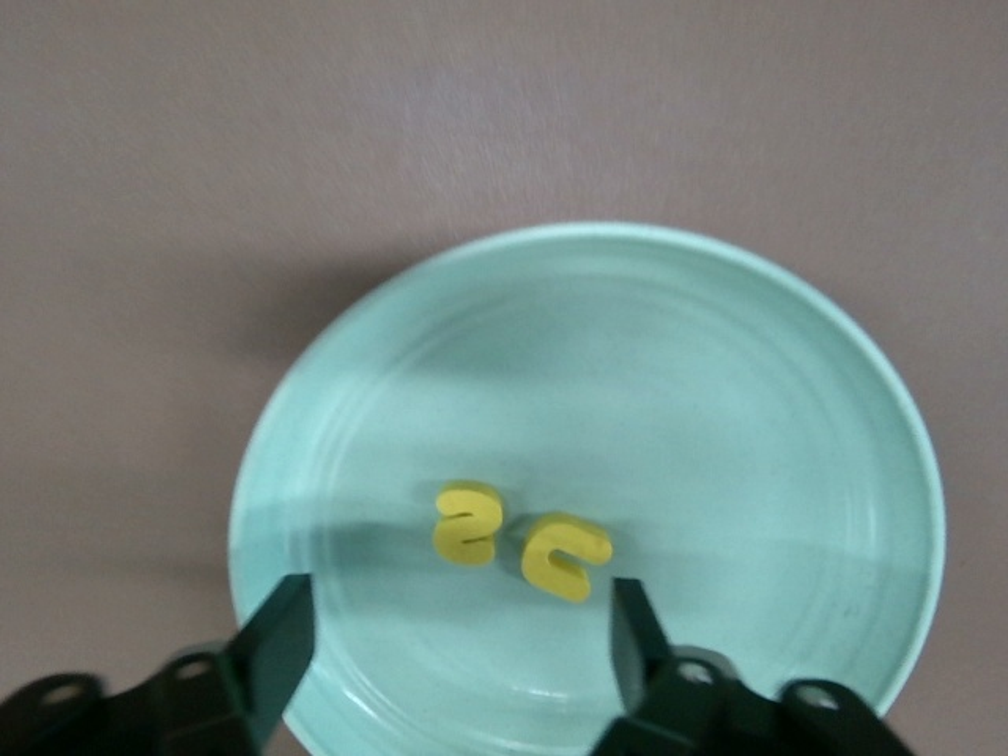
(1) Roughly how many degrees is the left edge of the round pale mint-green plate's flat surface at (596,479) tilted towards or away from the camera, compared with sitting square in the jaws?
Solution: Away by 1°
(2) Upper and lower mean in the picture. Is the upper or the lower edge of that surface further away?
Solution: Lower
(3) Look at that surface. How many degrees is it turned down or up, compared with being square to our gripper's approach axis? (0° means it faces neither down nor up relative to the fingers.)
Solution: Down by 8°
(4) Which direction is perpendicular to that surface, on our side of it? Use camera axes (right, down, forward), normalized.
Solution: x=-0.01, y=0.24, z=-0.97
